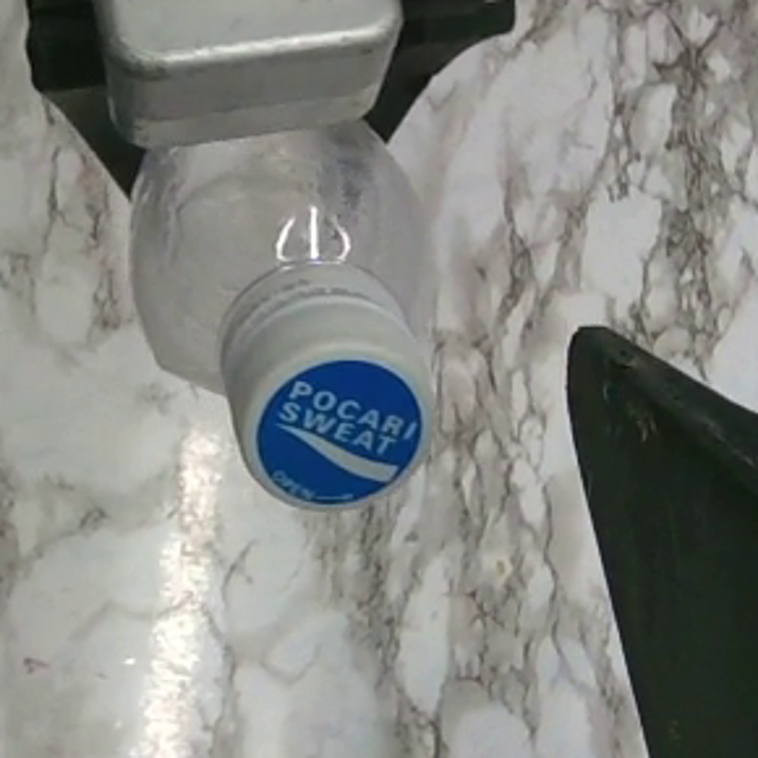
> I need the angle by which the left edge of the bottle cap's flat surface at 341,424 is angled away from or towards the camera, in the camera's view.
11° towards the camera
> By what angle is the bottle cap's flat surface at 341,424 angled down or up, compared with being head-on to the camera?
35° down
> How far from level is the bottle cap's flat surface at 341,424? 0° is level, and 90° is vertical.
25°
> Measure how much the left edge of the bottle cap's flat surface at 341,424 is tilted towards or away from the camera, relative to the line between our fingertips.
8° towards the camera
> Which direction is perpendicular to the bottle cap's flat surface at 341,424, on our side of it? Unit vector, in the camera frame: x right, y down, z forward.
[0.19, 0.52, -0.83]
